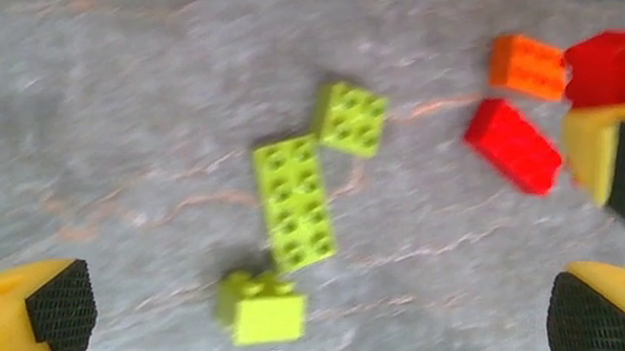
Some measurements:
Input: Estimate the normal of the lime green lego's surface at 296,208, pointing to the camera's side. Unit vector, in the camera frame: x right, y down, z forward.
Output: [0.44, 0.09, -0.89]
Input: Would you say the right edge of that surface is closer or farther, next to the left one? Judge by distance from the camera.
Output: Farther
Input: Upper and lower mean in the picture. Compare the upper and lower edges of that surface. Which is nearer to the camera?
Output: Upper
